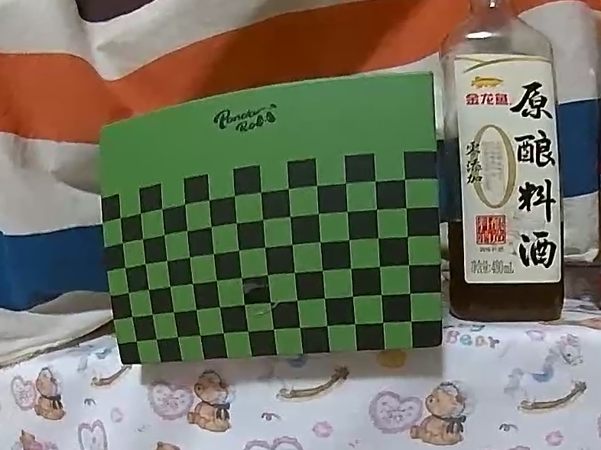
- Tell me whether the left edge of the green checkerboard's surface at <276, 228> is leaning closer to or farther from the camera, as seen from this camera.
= Farther
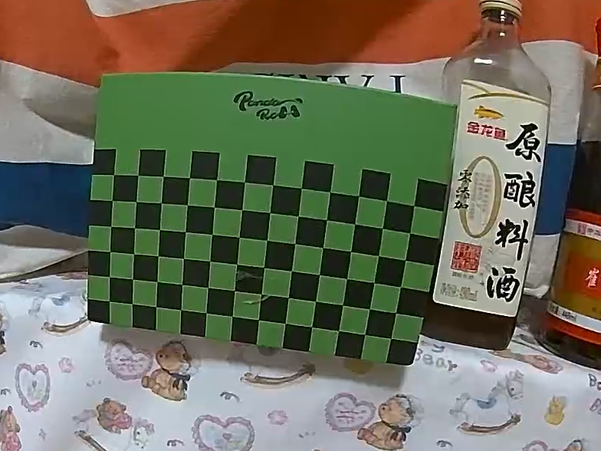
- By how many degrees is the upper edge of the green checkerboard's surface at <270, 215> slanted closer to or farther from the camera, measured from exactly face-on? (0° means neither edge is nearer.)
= 4° closer
